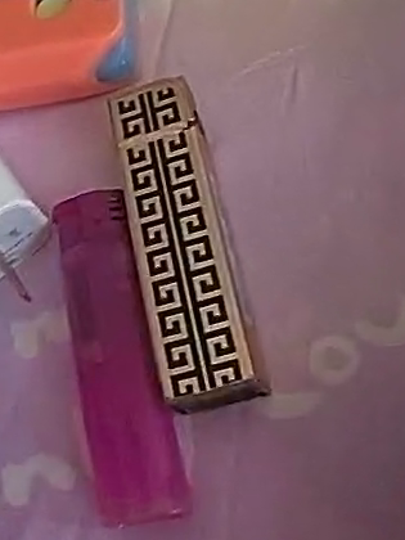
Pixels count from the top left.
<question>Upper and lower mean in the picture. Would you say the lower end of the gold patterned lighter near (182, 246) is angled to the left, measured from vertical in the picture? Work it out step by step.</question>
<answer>Ends: lower (216, 409); upper (149, 81)
Result: no</answer>
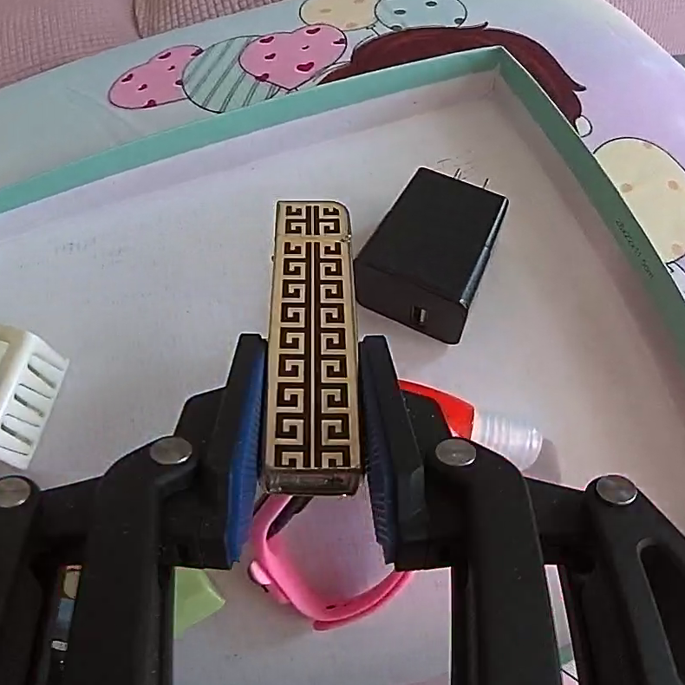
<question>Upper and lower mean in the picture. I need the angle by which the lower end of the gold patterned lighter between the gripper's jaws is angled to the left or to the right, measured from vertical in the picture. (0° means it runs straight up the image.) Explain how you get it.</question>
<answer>Ends: lower (316, 495); upper (310, 201)
Result: 1° right</answer>
